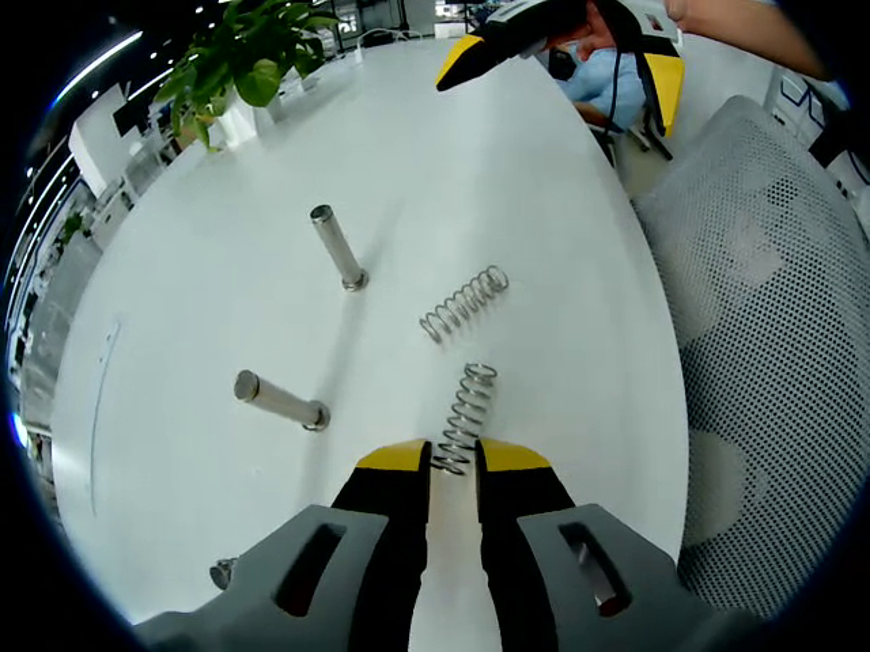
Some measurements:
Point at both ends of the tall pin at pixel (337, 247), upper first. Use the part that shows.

(317, 205) and (358, 288)

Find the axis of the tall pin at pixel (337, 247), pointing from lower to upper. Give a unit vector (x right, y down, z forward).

x=-0.08, y=-0.45, z=-0.89

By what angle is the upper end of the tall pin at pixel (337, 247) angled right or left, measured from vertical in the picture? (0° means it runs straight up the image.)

Left by 26 degrees.

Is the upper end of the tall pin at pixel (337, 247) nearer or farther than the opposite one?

Nearer.

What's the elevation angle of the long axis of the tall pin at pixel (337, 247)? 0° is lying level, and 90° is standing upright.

89 degrees.

